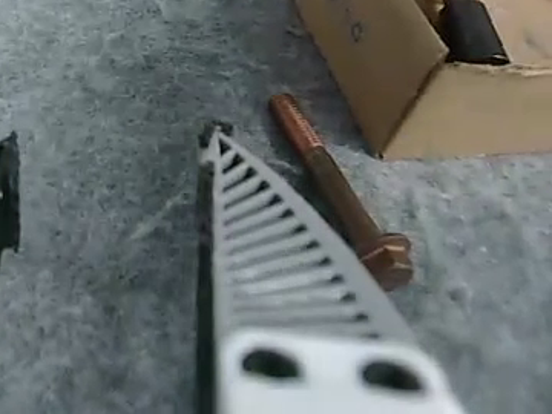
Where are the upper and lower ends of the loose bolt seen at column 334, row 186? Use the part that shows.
column 274, row 95 and column 400, row 286
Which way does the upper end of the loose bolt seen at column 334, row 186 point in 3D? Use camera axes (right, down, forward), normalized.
x=-0.38, y=-0.74, z=0.55
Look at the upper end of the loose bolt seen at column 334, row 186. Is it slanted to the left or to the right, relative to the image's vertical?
left
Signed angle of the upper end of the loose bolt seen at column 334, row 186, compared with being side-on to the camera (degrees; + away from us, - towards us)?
34
